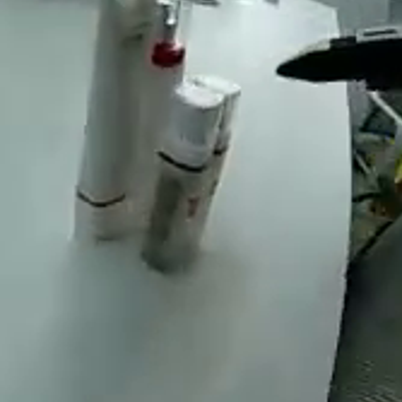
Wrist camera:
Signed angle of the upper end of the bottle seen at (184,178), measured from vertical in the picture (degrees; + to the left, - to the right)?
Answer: -11
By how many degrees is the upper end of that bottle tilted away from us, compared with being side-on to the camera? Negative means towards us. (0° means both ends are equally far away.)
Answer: -29
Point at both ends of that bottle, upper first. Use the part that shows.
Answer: (200,84) and (162,271)
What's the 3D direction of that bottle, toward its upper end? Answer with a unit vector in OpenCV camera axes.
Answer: [0.22, -0.84, -0.50]
